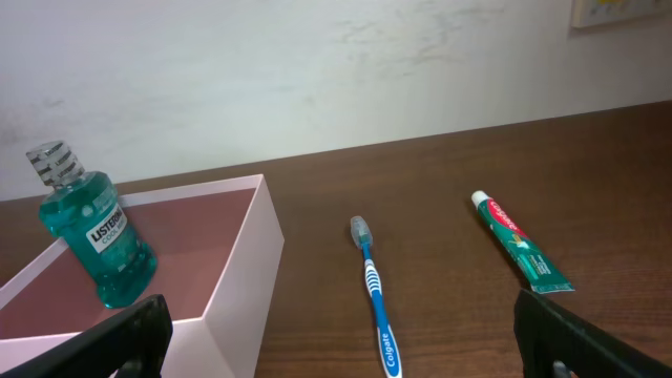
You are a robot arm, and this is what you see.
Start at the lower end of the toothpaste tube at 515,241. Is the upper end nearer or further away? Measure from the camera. further away
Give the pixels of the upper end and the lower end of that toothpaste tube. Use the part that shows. 474,193 and 562,296
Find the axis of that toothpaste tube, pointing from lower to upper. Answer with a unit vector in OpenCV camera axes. [-0.13, -0.54, 0.83]
